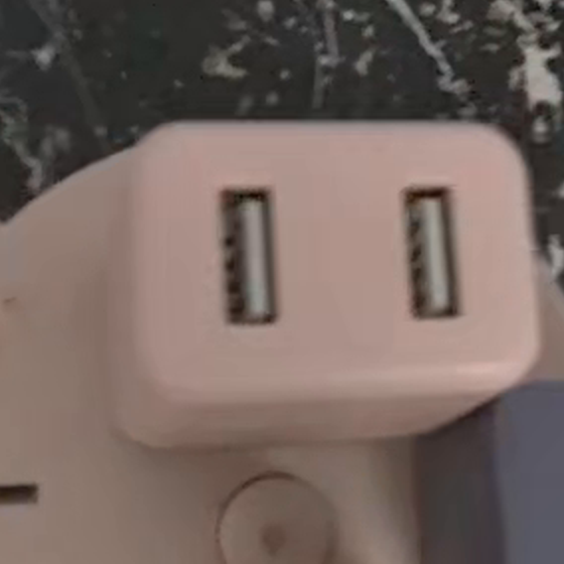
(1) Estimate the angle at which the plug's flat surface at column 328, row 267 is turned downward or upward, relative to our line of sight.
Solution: 14° upward
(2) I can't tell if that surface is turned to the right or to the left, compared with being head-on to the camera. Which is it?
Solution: To the right
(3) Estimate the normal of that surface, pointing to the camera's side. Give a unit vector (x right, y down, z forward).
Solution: x=0.14, y=-0.23, z=-0.96
